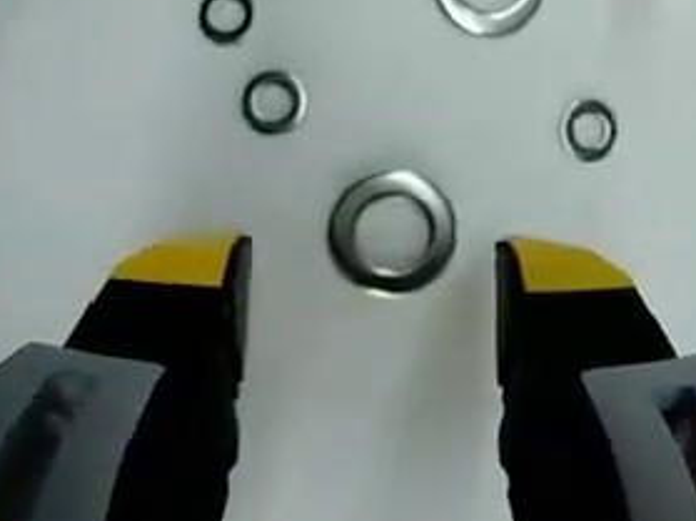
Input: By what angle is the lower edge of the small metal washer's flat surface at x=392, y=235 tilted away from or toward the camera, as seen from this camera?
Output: 5 degrees away
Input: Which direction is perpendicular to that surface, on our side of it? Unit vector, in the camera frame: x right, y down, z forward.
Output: (-0.03, 0.13, -0.99)
